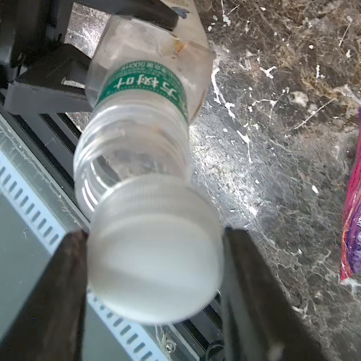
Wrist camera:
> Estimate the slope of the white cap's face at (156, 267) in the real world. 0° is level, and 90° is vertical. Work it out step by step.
Normal (right, down, forward): (0.08, 0.47, -0.88)
Up: (-0.25, 0.39, -0.89)
Result: 20 degrees.
